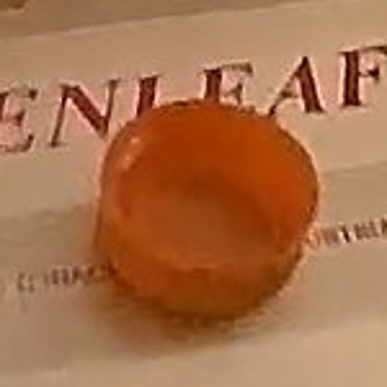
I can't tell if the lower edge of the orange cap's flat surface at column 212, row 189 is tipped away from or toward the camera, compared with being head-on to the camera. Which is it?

toward

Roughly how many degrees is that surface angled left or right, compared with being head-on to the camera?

1 degree right

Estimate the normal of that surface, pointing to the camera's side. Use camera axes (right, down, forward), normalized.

[0.00, -0.42, -0.91]

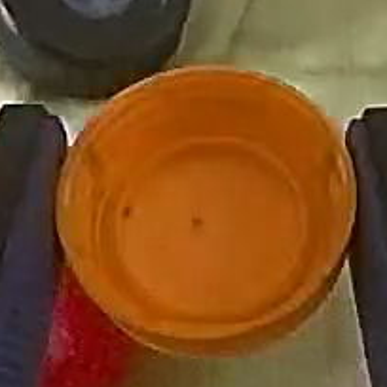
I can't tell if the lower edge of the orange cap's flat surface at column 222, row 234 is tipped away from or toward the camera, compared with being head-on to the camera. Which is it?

toward

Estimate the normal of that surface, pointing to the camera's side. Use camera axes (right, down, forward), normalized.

[-0.18, -0.41, -0.89]

